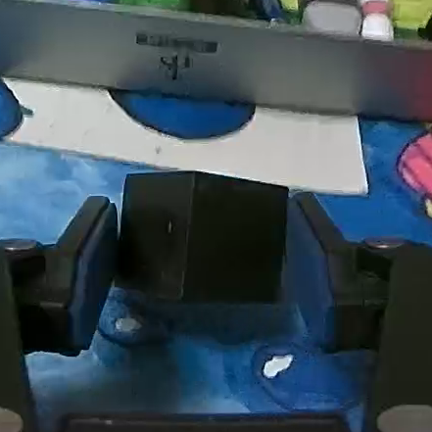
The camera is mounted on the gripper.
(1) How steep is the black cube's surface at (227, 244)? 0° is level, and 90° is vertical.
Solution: 39°
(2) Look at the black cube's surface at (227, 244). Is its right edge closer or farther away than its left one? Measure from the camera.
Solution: farther away
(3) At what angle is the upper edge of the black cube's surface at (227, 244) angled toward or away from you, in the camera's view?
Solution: toward by 3°
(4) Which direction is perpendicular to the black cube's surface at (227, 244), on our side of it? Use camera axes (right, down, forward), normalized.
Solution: (0.42, 0.01, -0.91)
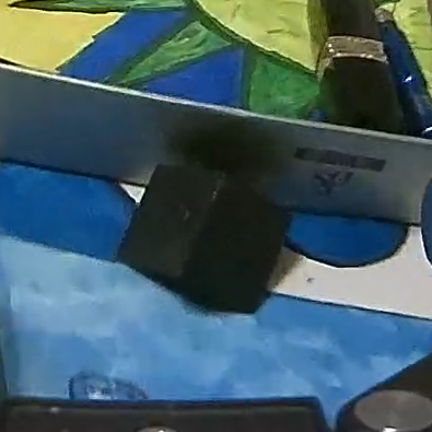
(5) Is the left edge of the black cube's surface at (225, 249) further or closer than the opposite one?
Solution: closer
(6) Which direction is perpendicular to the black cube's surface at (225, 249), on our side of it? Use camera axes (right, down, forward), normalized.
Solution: (0.53, -0.03, -0.85)
